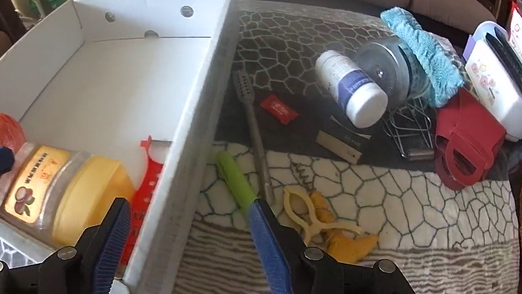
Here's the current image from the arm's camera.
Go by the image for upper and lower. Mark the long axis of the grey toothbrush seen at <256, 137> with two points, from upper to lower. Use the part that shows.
<239, 69> and <269, 206>

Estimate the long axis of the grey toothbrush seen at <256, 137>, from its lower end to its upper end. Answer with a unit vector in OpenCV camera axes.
(-0.18, -0.81, 0.56)

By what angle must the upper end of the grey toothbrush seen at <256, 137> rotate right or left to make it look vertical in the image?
turn it 12 degrees right

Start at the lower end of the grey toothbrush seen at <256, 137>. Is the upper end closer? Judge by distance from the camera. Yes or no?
no

